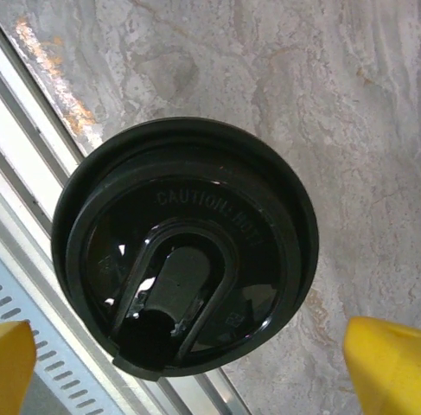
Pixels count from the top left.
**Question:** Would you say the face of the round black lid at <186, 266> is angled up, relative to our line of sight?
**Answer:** No.

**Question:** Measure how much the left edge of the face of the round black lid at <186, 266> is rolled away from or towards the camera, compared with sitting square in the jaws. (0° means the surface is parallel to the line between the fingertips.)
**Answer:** Away from the camera by 2 degrees.

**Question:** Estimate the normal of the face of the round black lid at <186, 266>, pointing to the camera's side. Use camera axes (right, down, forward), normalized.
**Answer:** x=0.03, y=0.27, z=-0.96

